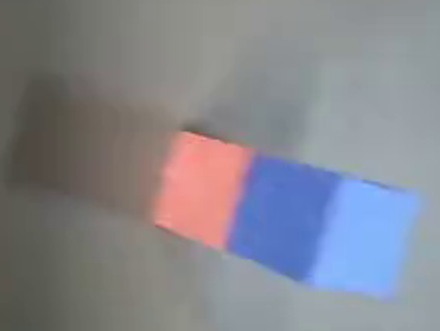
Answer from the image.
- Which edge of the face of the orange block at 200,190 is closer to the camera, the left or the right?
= Right
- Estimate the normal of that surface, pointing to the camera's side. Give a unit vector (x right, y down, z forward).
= [-0.68, -0.16, -0.71]
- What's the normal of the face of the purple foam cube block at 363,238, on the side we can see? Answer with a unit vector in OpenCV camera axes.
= [0.67, 0.22, -0.71]
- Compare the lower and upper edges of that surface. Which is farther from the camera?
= Lower
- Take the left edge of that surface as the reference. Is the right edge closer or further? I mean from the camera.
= Further
